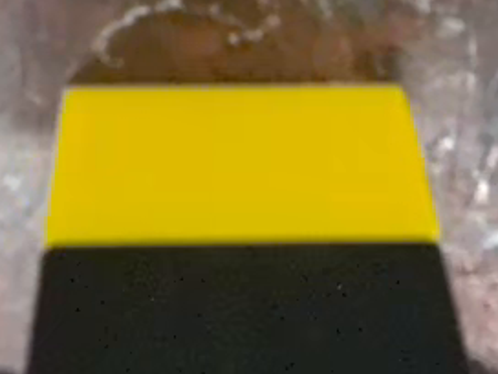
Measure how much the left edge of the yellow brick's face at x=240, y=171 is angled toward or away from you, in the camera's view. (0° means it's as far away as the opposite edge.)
1 deg toward.
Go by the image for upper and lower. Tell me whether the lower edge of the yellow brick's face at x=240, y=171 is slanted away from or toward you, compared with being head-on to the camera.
Toward.
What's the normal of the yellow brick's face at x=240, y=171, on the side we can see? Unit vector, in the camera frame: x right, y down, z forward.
x=0.02, y=-0.76, z=-0.65
